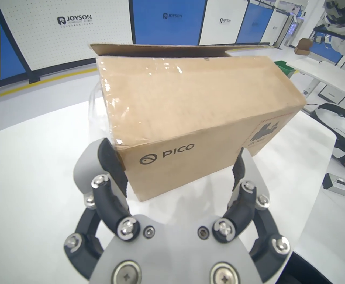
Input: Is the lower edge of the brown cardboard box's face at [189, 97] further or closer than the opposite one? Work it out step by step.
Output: Normal (right, down, forward): [0.17, -0.40, -0.90]
Result: closer
